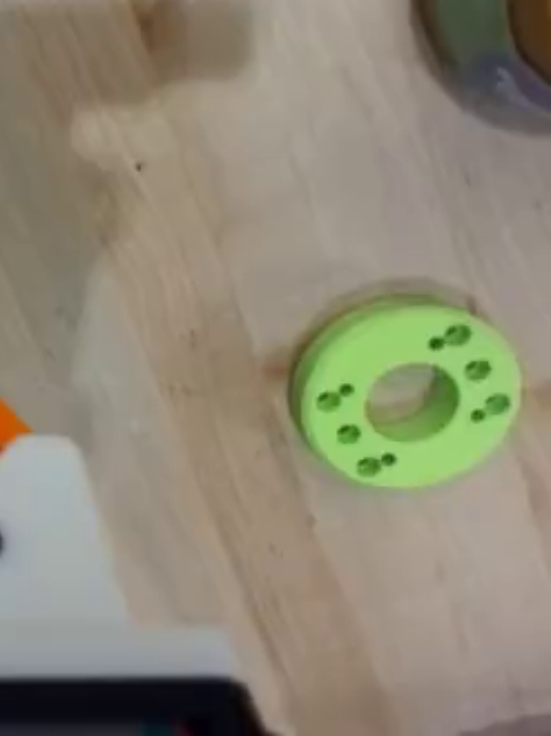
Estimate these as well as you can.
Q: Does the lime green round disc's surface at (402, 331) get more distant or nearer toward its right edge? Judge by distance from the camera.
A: more distant
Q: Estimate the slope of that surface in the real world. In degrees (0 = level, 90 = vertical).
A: 1 degree
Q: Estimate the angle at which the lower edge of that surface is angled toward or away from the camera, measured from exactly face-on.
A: away by 20 degrees
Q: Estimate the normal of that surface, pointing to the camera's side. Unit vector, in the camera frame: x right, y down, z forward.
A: [0.32, 0.34, -0.88]
